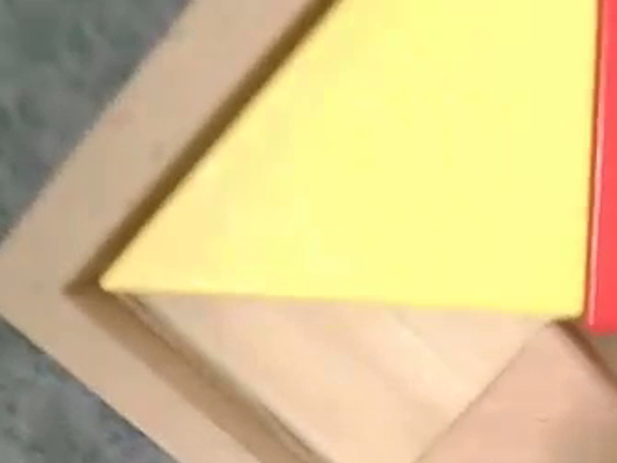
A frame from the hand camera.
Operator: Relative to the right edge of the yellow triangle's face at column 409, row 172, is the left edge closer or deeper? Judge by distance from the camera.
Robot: Deeper
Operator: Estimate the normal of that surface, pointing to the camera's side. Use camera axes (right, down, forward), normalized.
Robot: (-0.33, 0.19, -0.93)
